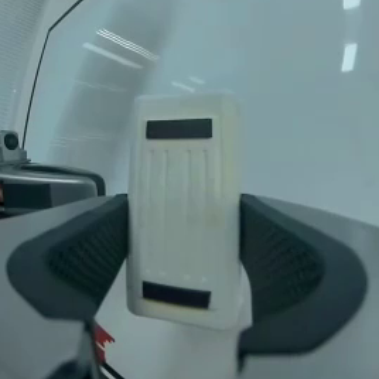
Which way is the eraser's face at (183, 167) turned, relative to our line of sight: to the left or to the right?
To the left.
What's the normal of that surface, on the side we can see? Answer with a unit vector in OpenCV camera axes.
(-0.20, 0.11, -0.97)
